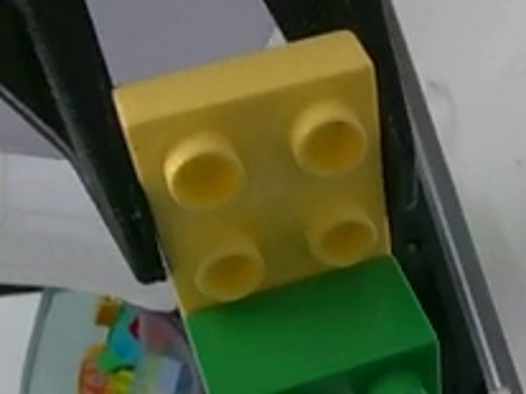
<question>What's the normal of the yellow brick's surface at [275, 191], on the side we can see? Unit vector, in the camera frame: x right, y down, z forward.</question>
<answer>(0.22, 0.51, -0.83)</answer>
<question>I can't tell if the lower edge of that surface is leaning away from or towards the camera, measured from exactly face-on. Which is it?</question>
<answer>away from the camera</answer>
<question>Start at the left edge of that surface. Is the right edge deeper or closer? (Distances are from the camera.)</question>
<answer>deeper</answer>
